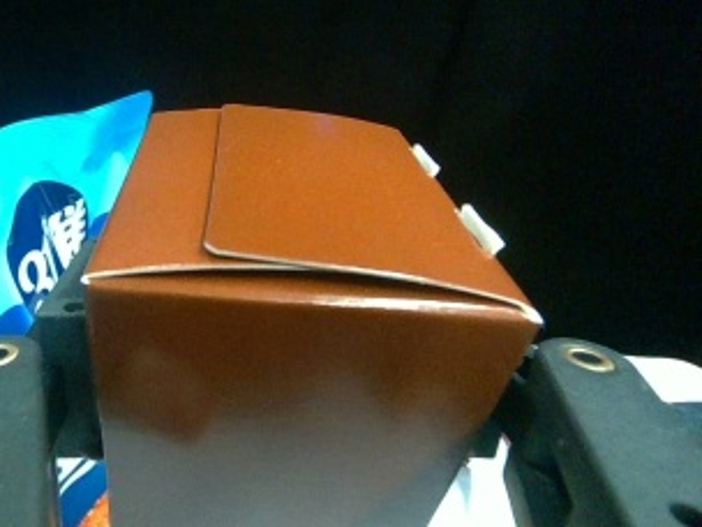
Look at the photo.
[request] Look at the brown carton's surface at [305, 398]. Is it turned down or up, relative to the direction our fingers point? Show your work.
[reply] Normal (right, down, forward): (0.21, 0.55, -0.81)
Fingers: (-0.25, -0.33, 0.91)
Result: Down
